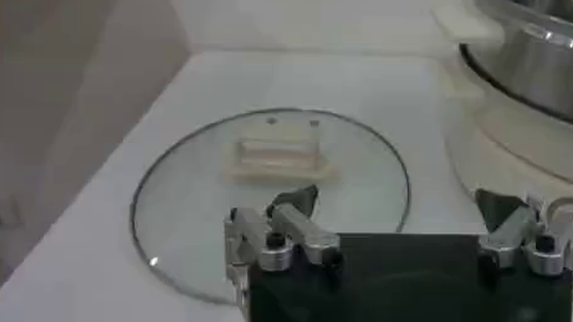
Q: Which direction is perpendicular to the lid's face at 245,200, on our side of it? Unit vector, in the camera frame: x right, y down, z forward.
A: x=-0.06, y=-0.75, z=-0.66
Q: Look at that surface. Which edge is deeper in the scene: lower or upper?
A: upper
